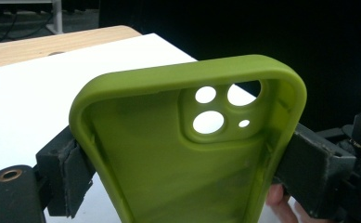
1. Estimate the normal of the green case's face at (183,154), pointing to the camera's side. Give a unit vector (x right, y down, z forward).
[0.13, 0.52, -0.84]
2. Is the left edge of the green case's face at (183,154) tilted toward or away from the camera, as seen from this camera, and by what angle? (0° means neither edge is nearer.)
11 deg toward the camera.
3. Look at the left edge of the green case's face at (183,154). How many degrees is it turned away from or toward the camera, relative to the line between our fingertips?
4 deg toward the camera.
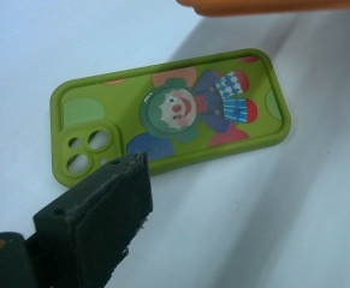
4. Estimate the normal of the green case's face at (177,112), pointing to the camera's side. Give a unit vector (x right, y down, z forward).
[-0.20, -0.35, -0.92]
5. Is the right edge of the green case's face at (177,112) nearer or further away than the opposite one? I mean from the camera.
Nearer.
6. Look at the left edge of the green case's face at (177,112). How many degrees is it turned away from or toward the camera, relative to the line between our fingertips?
4 deg toward the camera.
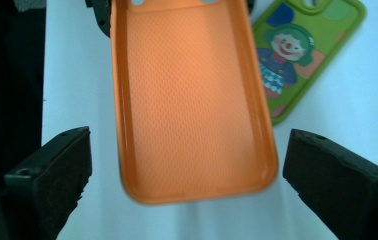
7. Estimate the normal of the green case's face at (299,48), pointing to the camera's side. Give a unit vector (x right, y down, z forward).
[0.07, -0.23, -0.97]
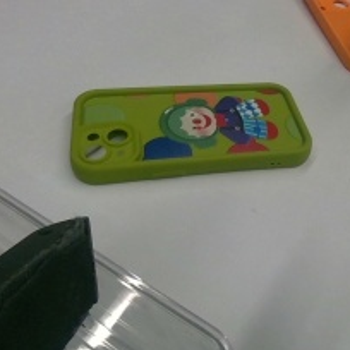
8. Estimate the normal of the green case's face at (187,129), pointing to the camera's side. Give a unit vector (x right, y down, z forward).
[-0.03, -0.67, -0.74]
